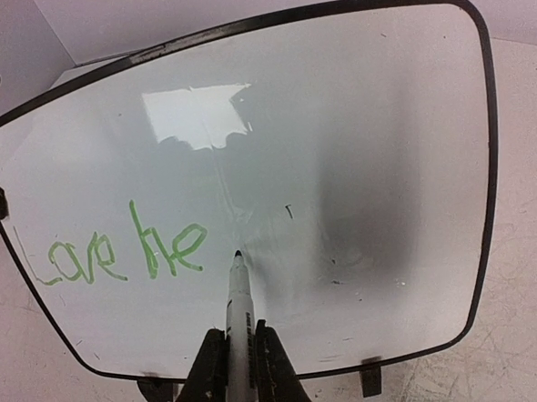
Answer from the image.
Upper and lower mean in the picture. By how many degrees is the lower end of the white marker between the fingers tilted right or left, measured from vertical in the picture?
1 degree right
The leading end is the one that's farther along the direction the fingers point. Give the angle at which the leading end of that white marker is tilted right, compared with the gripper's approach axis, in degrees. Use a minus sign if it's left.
0
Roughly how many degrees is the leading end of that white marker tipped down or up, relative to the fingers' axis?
17 degrees down
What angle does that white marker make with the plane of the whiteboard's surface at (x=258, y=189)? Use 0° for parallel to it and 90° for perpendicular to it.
76 degrees
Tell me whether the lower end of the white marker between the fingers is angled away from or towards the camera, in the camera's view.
Towards
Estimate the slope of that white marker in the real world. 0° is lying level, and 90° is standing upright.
42 degrees
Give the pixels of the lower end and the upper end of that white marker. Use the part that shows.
(x=242, y=401) and (x=239, y=251)
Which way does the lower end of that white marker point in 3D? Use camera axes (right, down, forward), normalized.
[0.10, 0.21, -0.97]
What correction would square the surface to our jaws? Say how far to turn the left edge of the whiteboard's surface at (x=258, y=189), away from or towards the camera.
Turn it 7 degrees towards the camera
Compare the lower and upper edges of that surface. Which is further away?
Lower
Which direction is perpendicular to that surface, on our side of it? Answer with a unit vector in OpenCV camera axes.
[-0.04, 0.40, -0.92]
